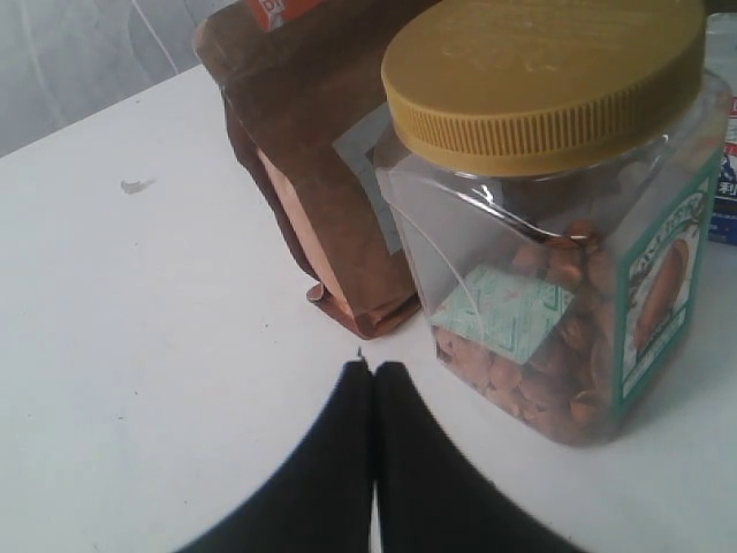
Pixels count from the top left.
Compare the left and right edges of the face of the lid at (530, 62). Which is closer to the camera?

right

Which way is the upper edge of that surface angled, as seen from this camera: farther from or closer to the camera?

farther

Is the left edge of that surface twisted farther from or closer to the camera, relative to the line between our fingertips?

farther

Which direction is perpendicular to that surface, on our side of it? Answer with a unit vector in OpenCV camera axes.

[-0.26, -0.67, -0.69]

